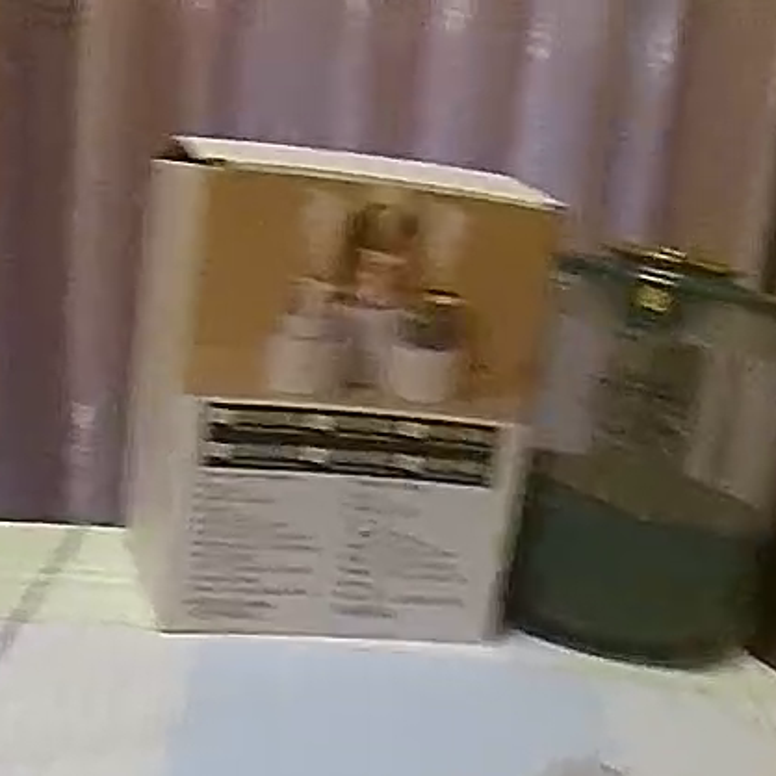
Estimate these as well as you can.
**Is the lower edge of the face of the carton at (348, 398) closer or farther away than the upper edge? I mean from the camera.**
farther away

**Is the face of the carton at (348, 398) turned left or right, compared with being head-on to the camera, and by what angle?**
right by 13 degrees

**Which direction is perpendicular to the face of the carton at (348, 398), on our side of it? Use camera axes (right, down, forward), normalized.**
[0.25, 0.17, -0.95]

